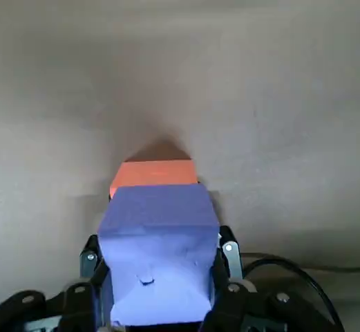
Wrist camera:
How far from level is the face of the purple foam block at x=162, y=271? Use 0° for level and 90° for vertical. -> 5°
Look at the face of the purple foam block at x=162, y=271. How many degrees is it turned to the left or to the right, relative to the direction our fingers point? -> 4° right
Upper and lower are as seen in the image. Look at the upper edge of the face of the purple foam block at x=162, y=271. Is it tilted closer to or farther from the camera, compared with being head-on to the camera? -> Closer
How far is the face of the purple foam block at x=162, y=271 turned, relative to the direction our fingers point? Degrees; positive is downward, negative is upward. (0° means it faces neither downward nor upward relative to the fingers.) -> 9
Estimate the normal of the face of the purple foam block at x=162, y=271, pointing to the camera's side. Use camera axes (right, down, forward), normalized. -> (0.07, 0.26, -0.96)
